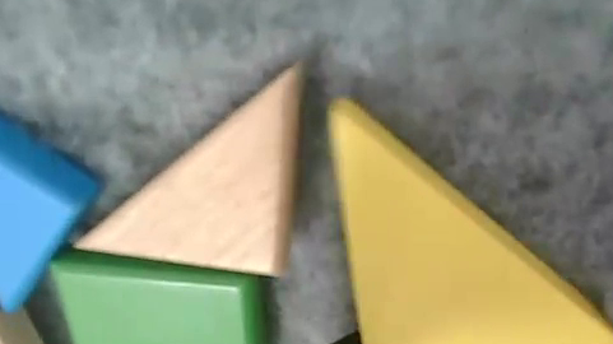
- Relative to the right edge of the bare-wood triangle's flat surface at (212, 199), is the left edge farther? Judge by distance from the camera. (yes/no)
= Yes
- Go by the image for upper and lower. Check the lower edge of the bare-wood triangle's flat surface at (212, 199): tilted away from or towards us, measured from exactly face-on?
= Away
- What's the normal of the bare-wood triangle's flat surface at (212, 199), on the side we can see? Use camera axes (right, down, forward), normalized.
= x=-0.22, y=0.37, z=-0.90
